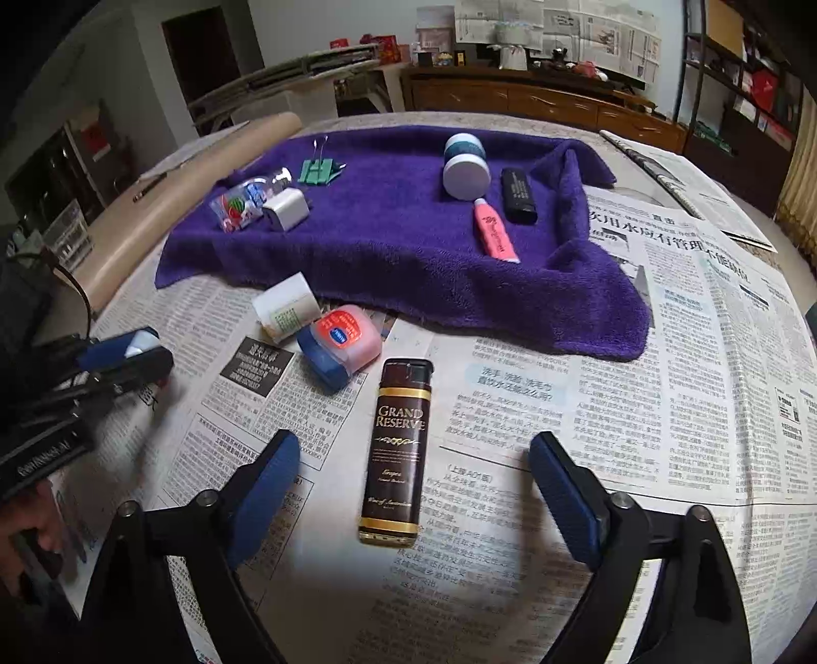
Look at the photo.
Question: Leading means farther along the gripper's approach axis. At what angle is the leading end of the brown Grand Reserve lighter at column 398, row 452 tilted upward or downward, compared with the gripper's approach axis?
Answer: Up by 42 degrees.

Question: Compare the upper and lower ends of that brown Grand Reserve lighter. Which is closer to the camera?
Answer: Lower.

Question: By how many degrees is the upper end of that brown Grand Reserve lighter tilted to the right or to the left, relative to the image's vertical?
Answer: Right by 7 degrees.

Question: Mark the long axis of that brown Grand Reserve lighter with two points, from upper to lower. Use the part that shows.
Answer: column 409, row 356 and column 387, row 546

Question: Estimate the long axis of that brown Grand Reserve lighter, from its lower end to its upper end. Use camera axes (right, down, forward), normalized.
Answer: [0.10, -0.80, 0.58]

